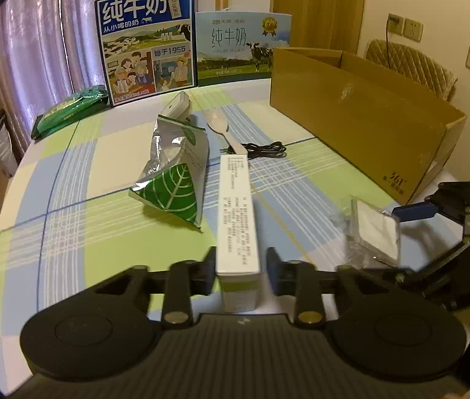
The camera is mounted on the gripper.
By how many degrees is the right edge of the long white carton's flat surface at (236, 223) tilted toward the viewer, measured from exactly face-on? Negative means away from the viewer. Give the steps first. Normal (right, down, forward): [-0.02, -0.70, -0.71]
Result: 1
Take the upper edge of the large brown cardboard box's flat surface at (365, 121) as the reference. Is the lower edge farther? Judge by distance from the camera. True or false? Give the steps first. Normal (right, down, forward): [-0.88, 0.37, -0.30]
Result: true
